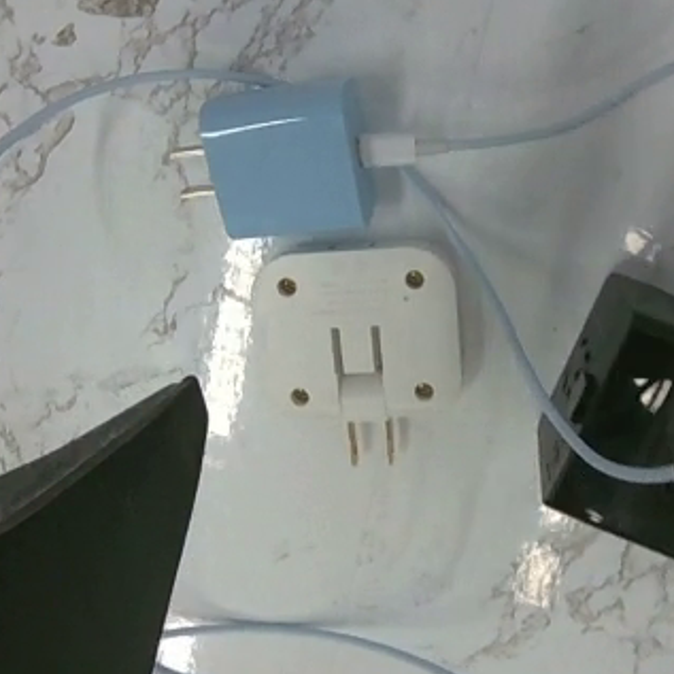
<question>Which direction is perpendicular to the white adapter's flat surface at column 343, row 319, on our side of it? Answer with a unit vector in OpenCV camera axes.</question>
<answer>(-0.21, 0.29, -0.93)</answer>
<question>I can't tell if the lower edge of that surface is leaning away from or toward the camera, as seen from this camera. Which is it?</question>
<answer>away from the camera</answer>
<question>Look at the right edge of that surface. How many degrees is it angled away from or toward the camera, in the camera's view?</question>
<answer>12° toward the camera</answer>
